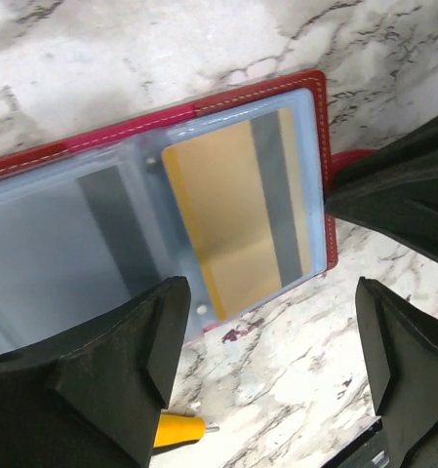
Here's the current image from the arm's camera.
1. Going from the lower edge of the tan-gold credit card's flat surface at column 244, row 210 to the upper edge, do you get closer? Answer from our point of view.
Yes.
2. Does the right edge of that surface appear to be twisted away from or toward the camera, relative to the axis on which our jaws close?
Away from the camera.
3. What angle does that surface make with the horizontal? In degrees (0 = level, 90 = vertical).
4°.
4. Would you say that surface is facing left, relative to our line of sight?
No.
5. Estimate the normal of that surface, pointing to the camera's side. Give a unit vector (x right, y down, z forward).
(0.39, 0.36, -0.85)
